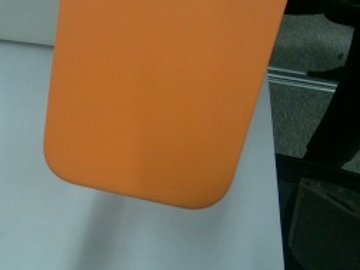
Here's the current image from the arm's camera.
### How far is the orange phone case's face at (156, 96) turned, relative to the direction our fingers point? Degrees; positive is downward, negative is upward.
-3

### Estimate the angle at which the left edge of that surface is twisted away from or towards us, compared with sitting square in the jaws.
10° away

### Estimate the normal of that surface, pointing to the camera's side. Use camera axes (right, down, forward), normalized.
[0.04, 0.15, -0.99]

